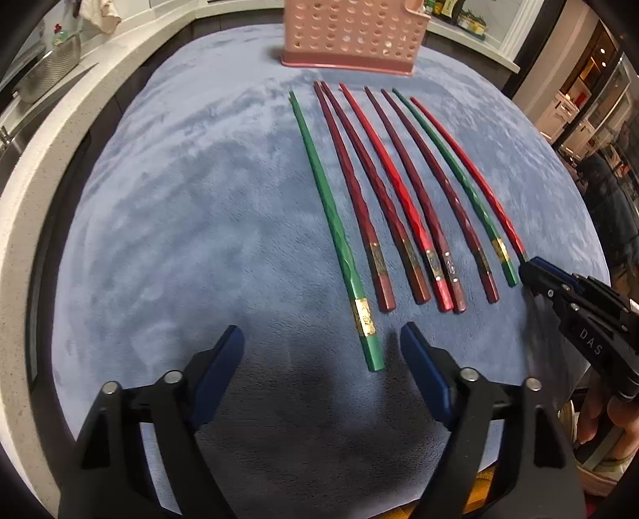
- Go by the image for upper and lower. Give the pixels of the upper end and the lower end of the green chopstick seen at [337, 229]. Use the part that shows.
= [290, 91] and [377, 370]
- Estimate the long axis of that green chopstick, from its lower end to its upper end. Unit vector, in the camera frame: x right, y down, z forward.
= [-0.24, -0.91, 0.35]
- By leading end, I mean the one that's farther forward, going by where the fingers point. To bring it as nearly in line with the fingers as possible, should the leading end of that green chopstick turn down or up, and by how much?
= Turn it 53° down
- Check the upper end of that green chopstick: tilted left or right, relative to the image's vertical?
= Left
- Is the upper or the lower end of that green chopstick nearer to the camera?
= The lower end
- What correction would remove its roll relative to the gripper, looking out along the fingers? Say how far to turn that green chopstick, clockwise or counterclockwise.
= Turn it 17° clockwise
